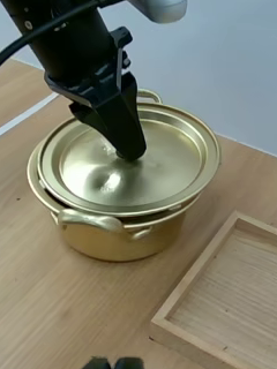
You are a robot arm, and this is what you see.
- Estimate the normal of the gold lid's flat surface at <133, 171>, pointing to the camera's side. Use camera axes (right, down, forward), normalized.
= [-0.02, -0.76, -0.65]
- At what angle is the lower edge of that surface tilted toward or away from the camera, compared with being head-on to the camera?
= 51 degrees toward
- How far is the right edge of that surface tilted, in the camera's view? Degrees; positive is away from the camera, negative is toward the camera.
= -2
